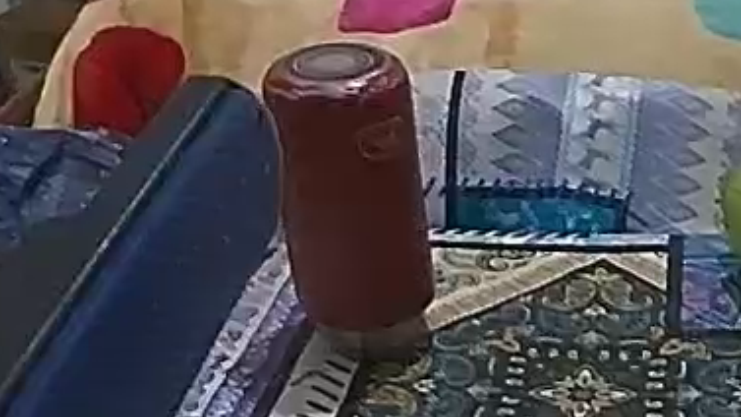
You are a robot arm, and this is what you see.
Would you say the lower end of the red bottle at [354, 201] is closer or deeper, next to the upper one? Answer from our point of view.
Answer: Deeper.
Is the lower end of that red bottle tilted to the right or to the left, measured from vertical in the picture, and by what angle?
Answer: 6 degrees to the right.
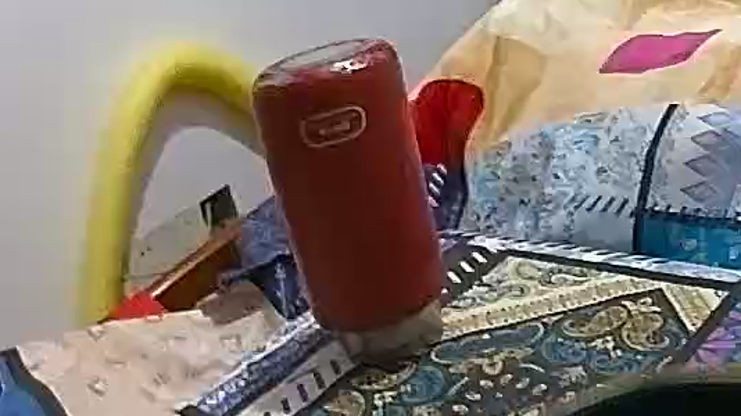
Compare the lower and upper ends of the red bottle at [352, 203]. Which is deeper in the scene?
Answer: The lower end.
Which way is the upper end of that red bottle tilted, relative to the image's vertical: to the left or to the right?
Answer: To the left.
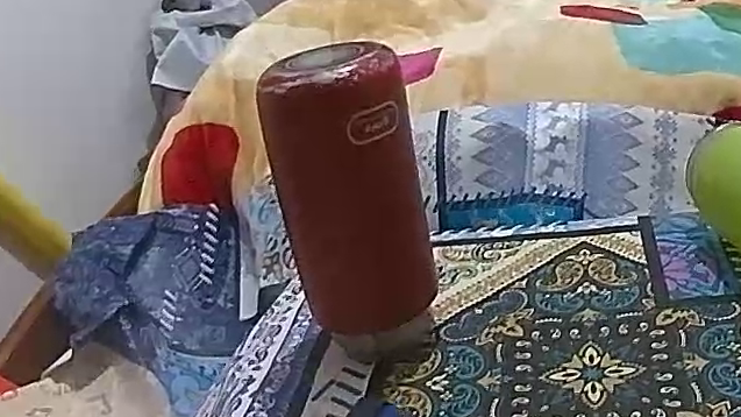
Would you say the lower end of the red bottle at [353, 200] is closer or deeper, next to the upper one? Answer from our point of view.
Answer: Deeper.
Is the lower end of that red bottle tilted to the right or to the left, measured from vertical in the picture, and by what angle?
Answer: 9 degrees to the right.
